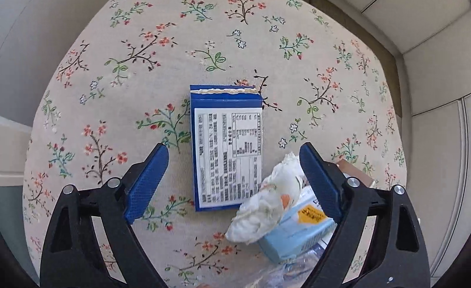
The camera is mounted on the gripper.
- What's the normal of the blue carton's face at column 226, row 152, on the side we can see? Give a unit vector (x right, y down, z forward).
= x=0.28, y=0.13, z=-0.95
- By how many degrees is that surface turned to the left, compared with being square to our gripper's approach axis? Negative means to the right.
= -16
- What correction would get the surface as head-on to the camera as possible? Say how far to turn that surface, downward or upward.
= turn it upward by 10 degrees
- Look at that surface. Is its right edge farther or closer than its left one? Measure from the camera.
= farther
